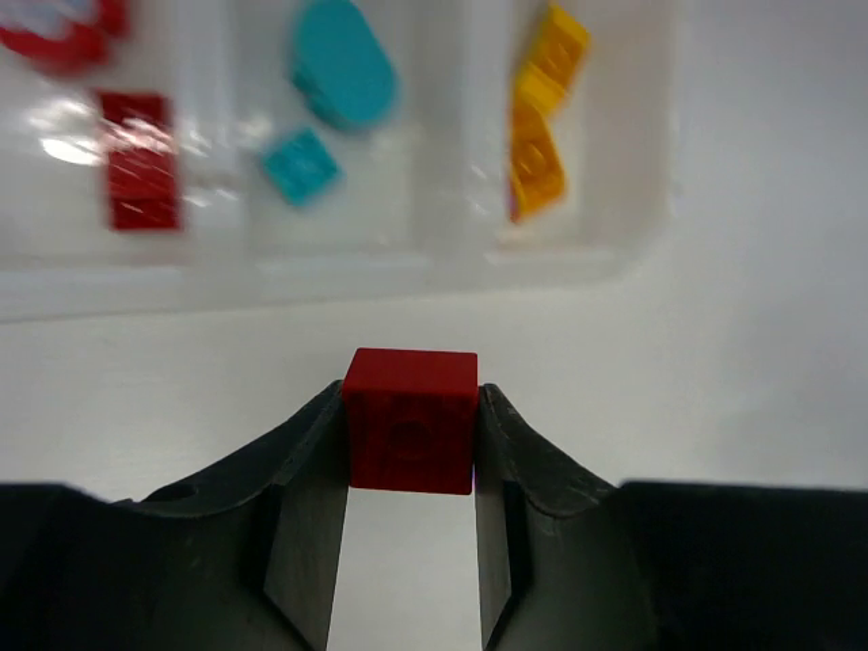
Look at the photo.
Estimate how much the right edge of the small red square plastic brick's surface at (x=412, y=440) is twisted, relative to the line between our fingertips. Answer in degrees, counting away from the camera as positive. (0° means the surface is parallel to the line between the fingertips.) -4
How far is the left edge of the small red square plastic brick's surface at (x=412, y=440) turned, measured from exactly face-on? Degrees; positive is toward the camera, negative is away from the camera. -7
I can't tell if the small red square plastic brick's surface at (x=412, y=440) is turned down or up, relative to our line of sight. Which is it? Down.
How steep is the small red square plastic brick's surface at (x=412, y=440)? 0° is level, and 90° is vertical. 28°.
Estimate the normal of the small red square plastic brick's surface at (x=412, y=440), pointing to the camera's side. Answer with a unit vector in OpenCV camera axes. (-0.07, 0.40, -0.92)
